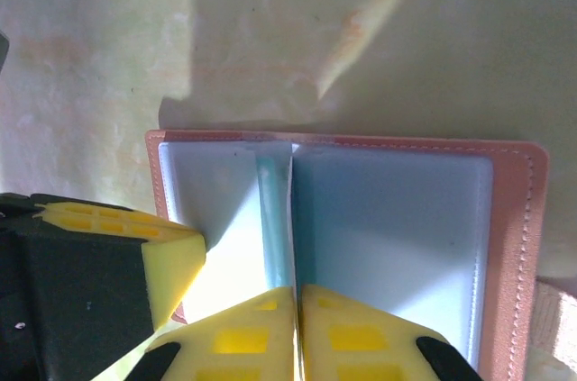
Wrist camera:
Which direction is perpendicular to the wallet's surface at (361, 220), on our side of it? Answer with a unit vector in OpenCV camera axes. x=-0.50, y=0.29, z=-0.81
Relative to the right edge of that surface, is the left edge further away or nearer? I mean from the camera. Further away.
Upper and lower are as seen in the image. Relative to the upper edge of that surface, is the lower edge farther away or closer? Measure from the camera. Farther away.
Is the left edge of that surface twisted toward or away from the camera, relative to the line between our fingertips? Away.
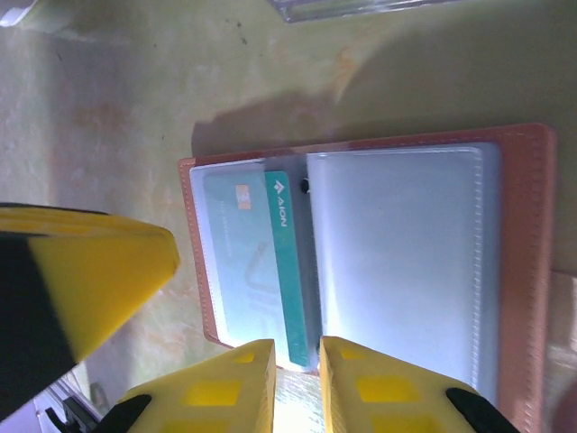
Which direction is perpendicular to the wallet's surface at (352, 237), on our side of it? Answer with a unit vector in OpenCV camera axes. x=-0.63, y=0.20, z=-0.76
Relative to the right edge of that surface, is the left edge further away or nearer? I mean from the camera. Further away.
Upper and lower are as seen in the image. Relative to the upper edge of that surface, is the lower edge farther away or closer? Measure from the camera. Farther away.
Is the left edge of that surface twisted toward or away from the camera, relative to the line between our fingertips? Away.
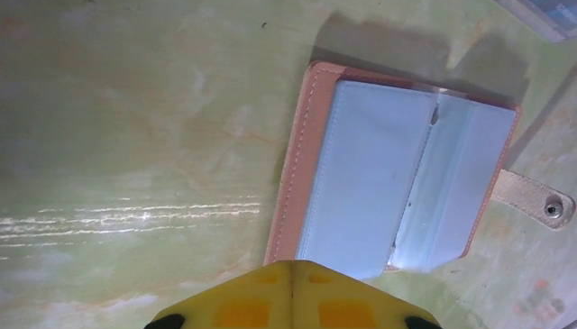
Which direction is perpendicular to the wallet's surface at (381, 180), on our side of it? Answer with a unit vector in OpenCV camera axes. x=0.46, y=0.35, z=-0.82
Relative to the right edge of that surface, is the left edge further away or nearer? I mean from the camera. Nearer.
